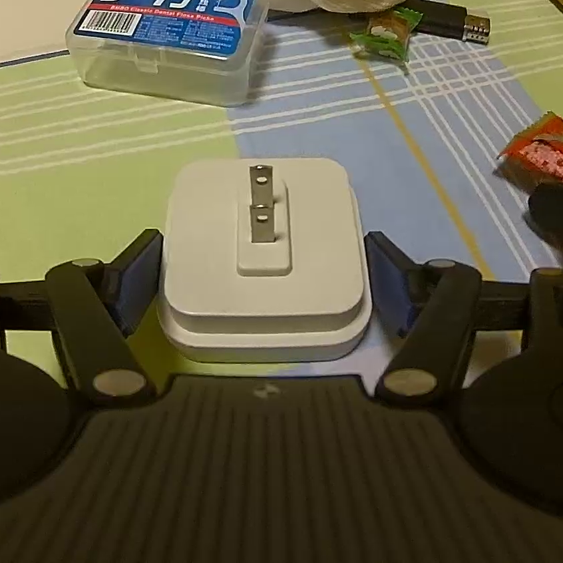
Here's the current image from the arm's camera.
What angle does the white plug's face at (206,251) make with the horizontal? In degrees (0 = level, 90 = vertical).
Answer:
2 degrees
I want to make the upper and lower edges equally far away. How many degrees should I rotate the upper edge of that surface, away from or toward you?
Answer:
turn it 28 degrees toward me
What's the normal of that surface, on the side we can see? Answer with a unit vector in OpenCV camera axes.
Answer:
(0.02, -0.41, -0.91)
